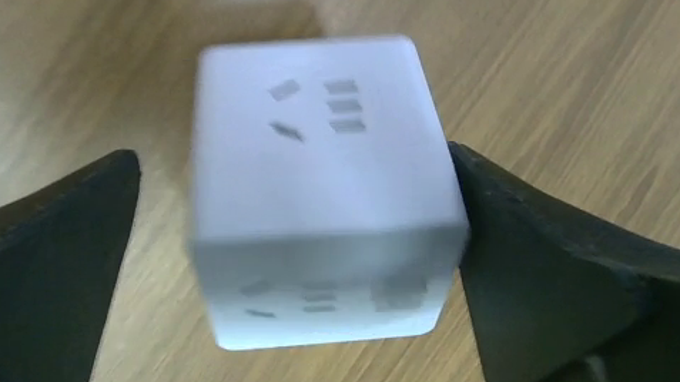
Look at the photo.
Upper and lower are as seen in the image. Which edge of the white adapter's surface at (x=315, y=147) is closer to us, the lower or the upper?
lower

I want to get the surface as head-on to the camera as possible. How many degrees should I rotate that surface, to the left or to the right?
turn it left by 2 degrees

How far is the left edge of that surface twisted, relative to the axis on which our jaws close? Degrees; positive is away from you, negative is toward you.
-2

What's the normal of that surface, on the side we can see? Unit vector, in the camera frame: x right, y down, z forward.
x=0.06, y=-0.53, z=-0.84

